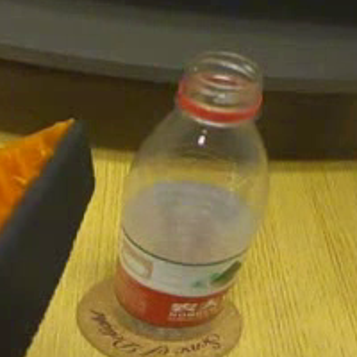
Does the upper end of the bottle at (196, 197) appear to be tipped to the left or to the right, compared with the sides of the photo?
right
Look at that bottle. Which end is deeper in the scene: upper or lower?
lower
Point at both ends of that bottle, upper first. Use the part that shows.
(225, 52) and (166, 336)
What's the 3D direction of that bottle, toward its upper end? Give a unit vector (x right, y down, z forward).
(0.12, -0.78, -0.62)
